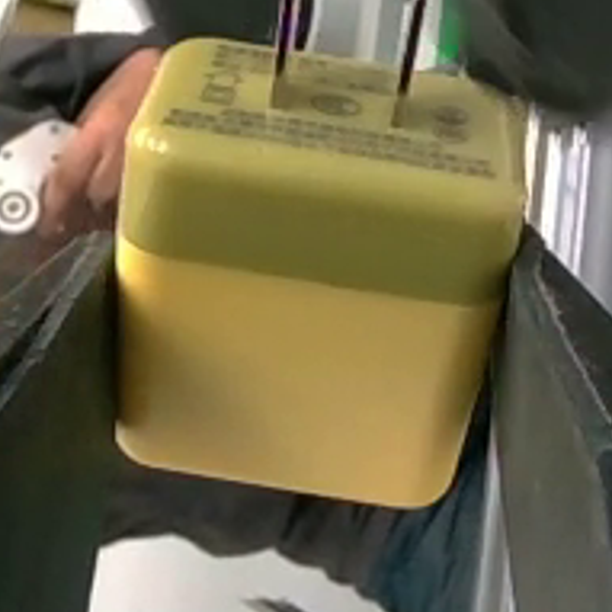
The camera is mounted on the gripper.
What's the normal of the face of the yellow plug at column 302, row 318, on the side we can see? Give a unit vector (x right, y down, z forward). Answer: [-0.10, 0.59, -0.80]
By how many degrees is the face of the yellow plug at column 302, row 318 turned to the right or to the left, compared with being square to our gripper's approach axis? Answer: 3° left
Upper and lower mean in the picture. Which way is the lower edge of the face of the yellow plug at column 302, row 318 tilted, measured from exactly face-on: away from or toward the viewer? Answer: away
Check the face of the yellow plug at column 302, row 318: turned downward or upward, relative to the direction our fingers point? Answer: up
